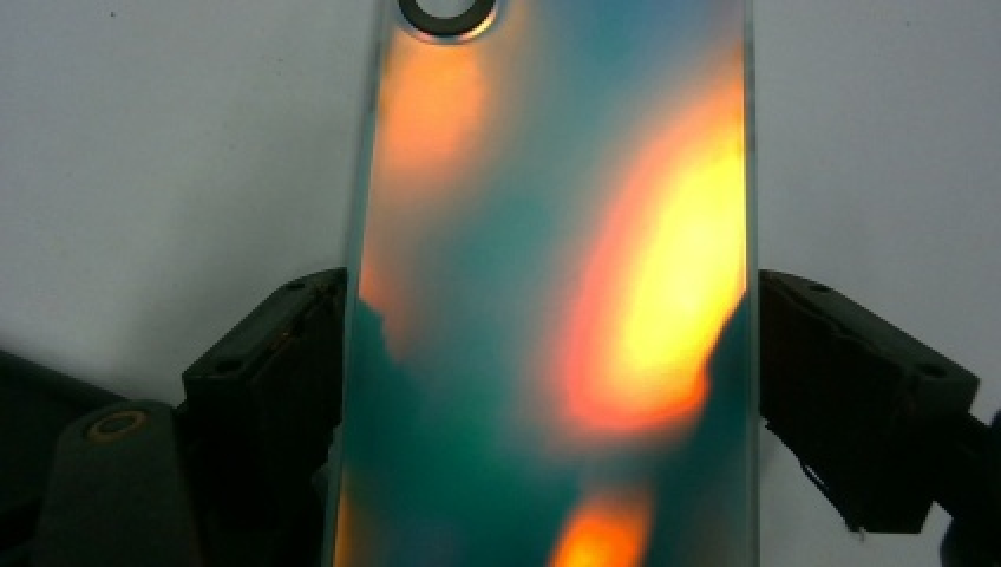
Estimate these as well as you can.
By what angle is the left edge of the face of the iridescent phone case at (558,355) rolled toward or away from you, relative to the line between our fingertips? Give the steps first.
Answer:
Normal (right, down, forward): [-0.03, -0.15, -0.99]
Line between the fingertips: [1.00, 0.00, 0.00]
Result: 2 deg away
